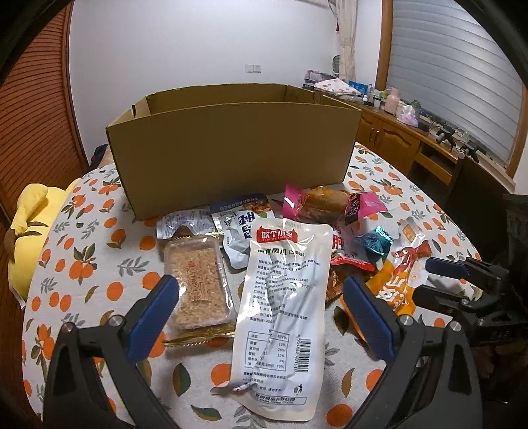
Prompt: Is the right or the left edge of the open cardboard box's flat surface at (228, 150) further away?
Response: Right.

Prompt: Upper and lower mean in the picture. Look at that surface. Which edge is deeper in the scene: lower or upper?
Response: Lower.

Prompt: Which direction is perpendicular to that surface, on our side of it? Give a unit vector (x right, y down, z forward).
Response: (0.36, 0.66, -0.66)

